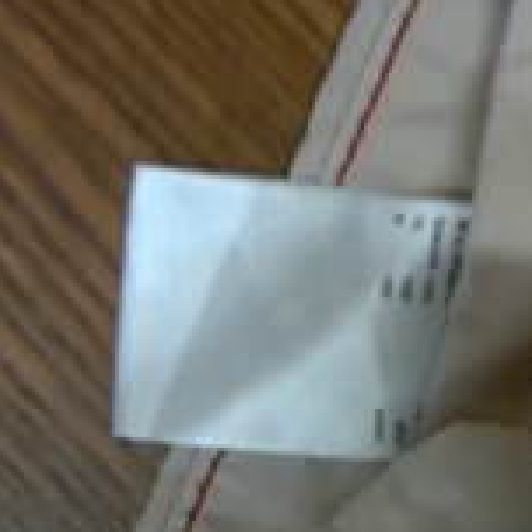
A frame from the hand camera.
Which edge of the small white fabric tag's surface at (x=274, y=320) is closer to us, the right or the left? Right
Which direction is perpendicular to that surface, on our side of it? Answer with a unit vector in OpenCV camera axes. [-0.15, -0.01, -0.99]
